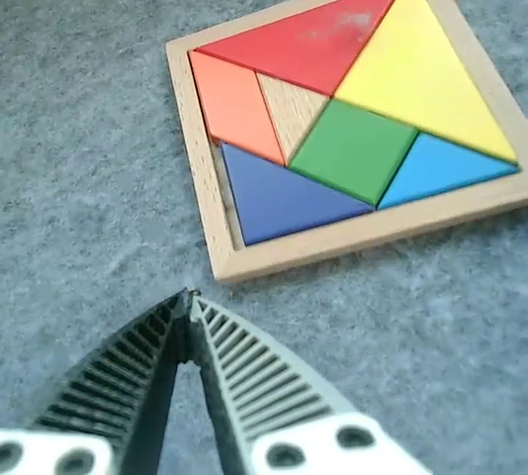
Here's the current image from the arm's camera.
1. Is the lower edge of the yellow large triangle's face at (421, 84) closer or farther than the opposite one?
Closer.
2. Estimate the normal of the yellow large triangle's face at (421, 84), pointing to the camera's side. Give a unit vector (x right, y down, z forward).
[-0.12, -0.36, -0.92]
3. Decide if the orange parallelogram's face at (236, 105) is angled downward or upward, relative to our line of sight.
Up.
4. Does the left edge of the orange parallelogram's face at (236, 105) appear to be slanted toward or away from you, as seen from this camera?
Away.
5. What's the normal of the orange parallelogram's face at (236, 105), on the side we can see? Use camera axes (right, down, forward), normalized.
[-0.10, -0.37, -0.92]
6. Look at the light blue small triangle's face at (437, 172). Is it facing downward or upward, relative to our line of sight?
Up.
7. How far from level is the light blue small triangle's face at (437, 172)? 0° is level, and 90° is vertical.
1 deg.
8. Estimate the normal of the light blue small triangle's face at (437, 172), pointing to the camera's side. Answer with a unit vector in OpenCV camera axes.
[-0.13, -0.35, -0.93]
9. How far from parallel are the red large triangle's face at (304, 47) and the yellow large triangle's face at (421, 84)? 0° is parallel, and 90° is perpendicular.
1 deg.
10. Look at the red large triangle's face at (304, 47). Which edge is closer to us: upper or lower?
Lower.
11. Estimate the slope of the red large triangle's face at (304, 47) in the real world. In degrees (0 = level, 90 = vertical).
1 deg.
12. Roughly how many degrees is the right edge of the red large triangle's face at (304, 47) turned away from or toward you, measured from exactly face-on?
7 deg toward.
